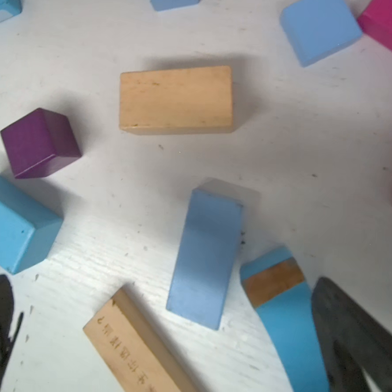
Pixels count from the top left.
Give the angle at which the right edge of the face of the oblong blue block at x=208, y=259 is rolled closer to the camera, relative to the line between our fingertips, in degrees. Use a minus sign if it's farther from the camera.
12
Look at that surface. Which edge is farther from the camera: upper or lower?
Lower.
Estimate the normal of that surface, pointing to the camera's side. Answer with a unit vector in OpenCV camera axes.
(-0.11, 0.09, -0.99)
